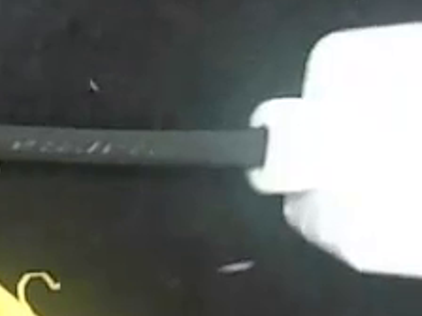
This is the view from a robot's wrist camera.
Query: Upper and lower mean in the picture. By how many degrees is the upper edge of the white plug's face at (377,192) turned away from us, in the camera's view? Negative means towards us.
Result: 2
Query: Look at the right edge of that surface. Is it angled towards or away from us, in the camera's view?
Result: towards
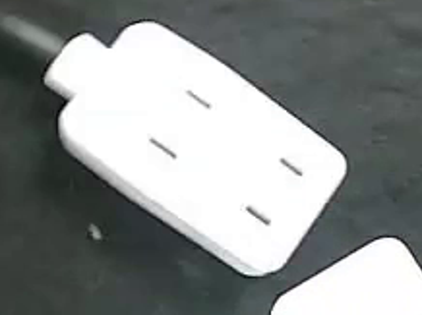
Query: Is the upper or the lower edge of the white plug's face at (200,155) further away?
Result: upper
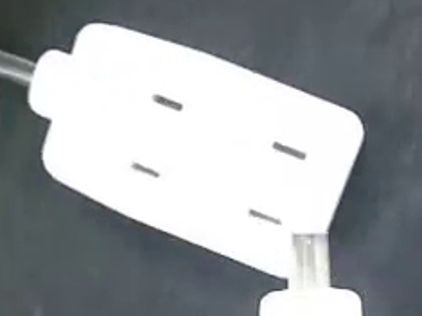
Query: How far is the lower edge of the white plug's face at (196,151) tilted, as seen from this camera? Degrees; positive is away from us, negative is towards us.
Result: 7
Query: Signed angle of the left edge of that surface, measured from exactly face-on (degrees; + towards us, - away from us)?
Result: -12
